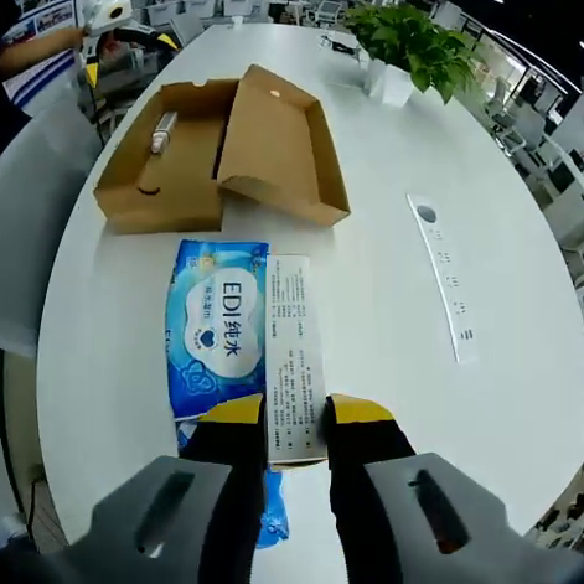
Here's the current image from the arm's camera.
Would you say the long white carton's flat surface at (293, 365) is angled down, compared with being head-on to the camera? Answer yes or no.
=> no
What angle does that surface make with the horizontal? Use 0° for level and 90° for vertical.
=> 12°
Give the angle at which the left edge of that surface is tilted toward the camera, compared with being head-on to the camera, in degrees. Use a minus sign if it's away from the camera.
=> 1
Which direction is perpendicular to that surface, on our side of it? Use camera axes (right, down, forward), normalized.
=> x=0.01, y=-0.54, z=-0.84
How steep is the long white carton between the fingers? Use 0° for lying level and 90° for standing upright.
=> 11°
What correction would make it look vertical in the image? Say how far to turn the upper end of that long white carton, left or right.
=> turn it right by 3°
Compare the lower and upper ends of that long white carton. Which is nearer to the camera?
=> lower
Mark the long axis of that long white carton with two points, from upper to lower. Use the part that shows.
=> (287, 255) and (298, 466)
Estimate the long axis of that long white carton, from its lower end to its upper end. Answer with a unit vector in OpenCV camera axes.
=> x=-0.04, y=-0.84, z=0.54
